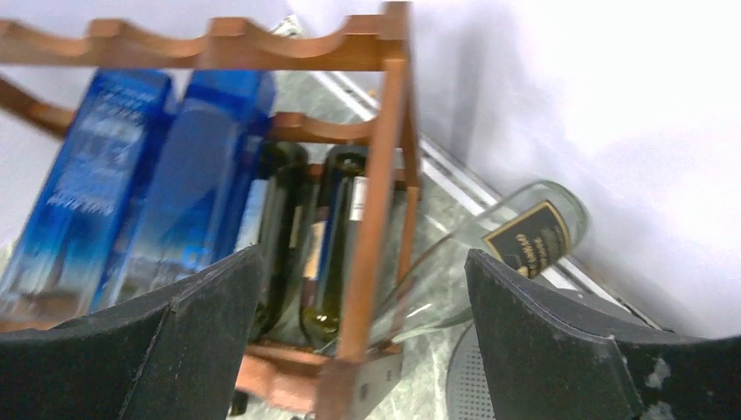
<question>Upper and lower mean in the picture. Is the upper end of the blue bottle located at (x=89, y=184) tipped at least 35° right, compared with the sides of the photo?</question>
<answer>no</answer>
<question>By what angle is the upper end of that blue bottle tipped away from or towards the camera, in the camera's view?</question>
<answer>away by 13°</answer>
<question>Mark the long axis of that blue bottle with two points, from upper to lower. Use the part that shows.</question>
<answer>(x=133, y=59) and (x=40, y=322)</answer>
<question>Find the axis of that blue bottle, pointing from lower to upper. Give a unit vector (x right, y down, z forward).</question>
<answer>(0.11, -0.95, 0.28)</answer>
